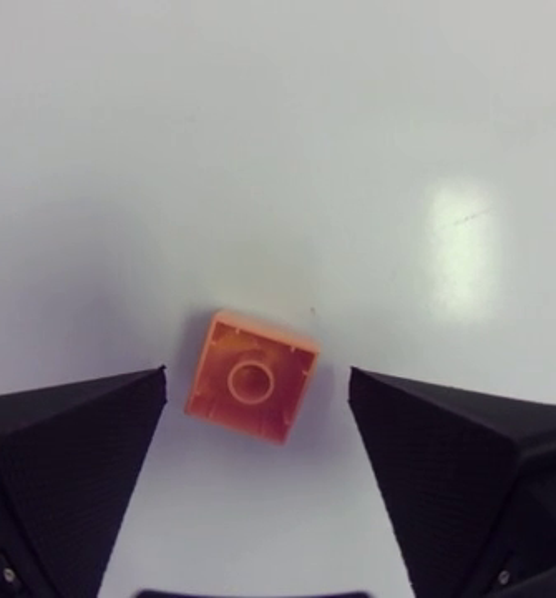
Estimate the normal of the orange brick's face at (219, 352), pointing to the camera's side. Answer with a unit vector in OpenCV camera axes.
(-0.06, 0.08, -1.00)

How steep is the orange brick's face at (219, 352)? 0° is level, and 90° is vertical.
2 degrees

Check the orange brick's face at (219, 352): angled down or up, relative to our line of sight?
down

